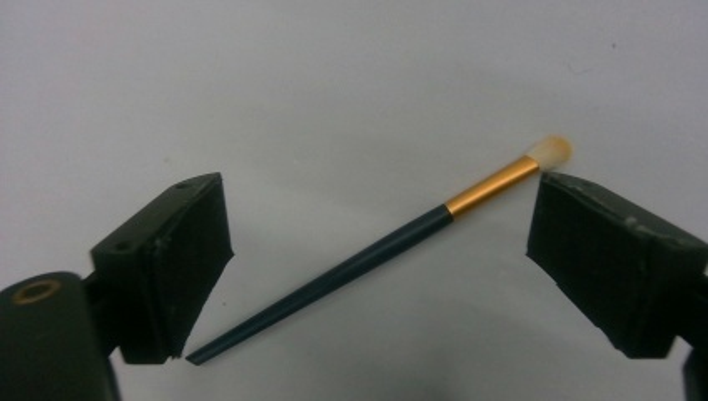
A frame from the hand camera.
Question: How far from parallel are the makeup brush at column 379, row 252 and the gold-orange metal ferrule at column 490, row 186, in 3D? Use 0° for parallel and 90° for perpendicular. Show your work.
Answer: Ends: right column 568, row 141; left column 189, row 363
Axis, left to right (right, down, forward): [0.86, -0.51, -0.04]
Other ends: right column 535, row 160; left column 449, row 210
Other axis, left to right: [0.86, -0.50, -0.03]
Result: 1 degree

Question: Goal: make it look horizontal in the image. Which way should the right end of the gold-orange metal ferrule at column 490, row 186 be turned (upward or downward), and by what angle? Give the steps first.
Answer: Ends: right column 535, row 160; left column 449, row 210
Result: turn it 30 degrees down

